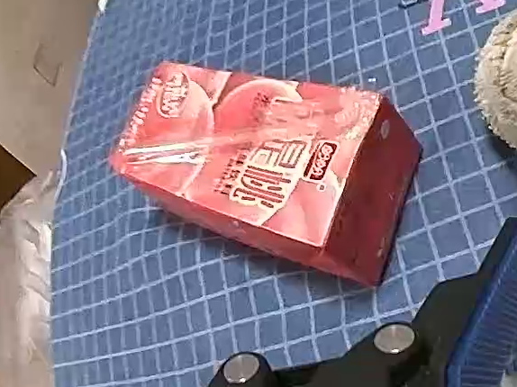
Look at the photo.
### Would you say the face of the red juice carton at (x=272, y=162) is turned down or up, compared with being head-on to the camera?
up

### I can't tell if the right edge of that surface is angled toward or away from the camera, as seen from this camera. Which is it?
toward

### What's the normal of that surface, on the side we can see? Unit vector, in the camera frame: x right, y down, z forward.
x=-0.58, y=-0.40, z=-0.71

